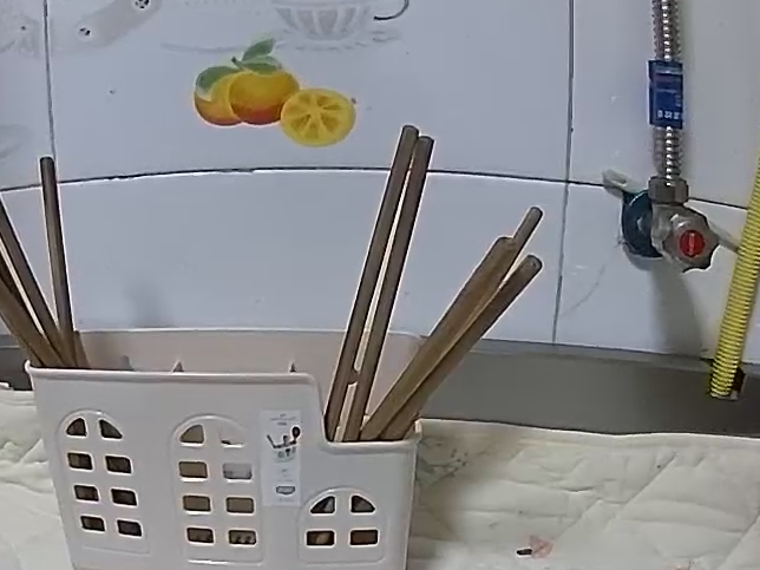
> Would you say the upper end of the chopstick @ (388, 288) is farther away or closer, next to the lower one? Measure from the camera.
closer
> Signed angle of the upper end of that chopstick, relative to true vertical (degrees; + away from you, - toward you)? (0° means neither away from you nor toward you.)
2
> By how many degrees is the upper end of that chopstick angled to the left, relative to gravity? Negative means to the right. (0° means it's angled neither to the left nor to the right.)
-12
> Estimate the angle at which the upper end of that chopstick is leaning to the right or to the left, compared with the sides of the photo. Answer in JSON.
{"direction": "right", "degrees": 14}
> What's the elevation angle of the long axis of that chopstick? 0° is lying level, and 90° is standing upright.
77 deg
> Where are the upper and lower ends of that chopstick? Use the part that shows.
(426, 135) and (348, 442)
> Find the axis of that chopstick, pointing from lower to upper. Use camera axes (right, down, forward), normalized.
x=0.24, y=-0.95, z=-0.20
